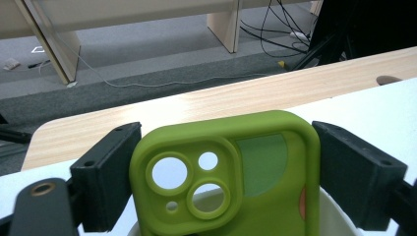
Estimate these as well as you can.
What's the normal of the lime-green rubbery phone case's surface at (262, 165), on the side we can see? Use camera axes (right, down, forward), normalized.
[0.11, 0.18, -0.98]
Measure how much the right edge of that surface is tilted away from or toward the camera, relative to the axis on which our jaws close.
6 deg away
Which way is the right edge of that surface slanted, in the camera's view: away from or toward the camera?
away
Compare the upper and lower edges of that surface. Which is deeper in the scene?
lower
